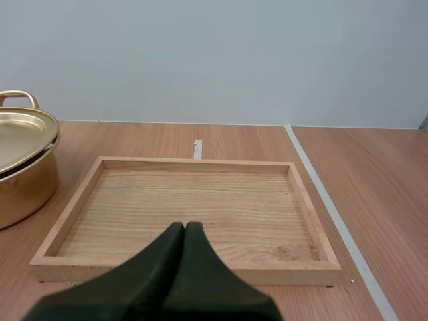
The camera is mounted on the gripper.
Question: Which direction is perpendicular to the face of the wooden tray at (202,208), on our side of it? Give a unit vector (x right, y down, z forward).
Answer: [0.04, -0.82, -0.57]

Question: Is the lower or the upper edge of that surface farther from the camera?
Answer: Upper

